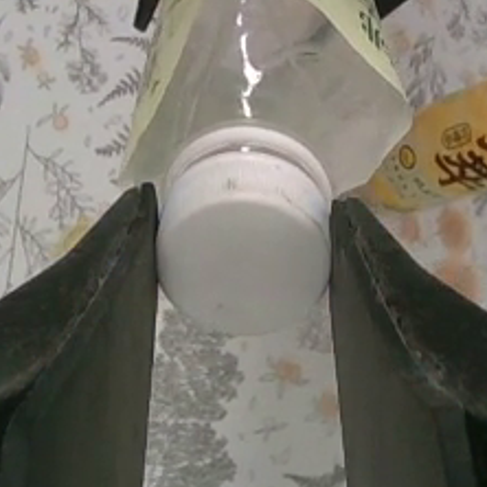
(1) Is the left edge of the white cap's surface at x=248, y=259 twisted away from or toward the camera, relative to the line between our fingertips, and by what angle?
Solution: Toward the camera by 1 degree.
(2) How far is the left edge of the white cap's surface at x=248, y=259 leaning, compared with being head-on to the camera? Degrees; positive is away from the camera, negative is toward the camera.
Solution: -1
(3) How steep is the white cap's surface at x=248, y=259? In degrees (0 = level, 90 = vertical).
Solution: 54 degrees.
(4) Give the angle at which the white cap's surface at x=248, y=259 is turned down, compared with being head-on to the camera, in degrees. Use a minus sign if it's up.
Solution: 41
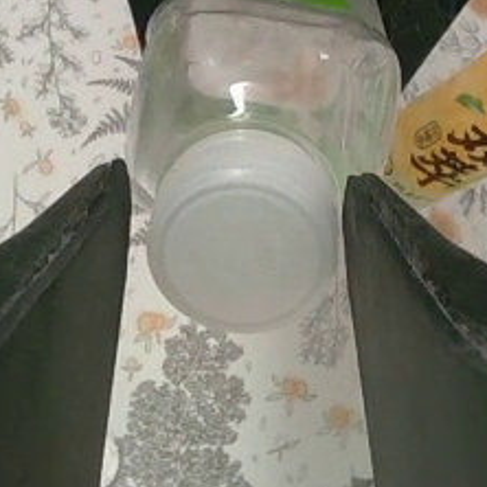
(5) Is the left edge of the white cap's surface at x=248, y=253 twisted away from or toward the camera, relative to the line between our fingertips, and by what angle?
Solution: 0 degrees.
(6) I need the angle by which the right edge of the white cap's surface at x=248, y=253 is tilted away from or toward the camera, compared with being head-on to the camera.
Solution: 0 degrees.
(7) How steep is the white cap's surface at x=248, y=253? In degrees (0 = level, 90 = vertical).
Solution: 51 degrees.
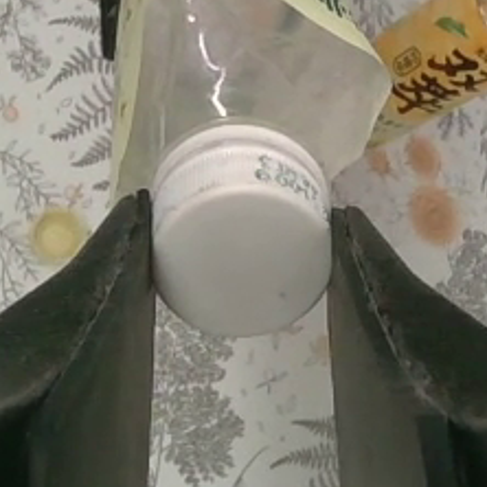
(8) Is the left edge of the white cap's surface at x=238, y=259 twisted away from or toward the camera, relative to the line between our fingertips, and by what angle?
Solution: Toward the camera by 6 degrees.
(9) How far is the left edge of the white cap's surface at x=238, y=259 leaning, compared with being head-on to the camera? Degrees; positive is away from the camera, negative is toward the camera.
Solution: -6
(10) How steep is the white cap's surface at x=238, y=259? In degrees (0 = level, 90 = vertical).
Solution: 48 degrees.
